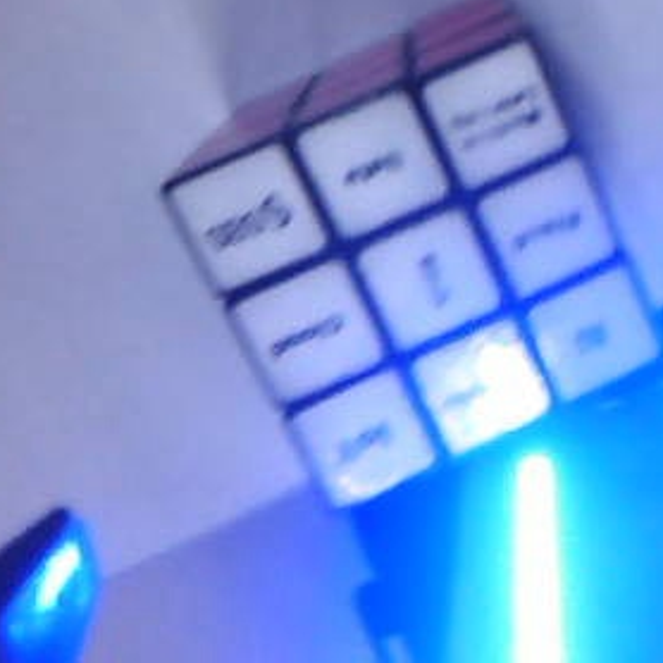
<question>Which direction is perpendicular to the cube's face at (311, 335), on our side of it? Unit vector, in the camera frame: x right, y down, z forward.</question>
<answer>x=-0.08, y=0.39, z=-0.92</answer>
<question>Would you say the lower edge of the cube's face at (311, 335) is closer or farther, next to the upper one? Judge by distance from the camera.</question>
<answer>farther</answer>
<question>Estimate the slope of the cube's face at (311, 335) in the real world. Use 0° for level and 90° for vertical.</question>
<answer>1°</answer>
